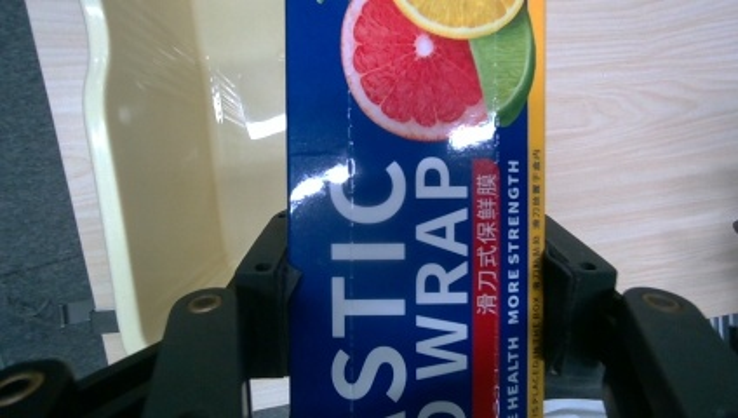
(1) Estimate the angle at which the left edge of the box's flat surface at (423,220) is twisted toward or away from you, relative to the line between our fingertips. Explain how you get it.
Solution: Normal (right, down, forward): [0.02, 0.01, -1.00]
Line between the fingertips: [1.00, 0.00, 0.00]
Result: 1° toward
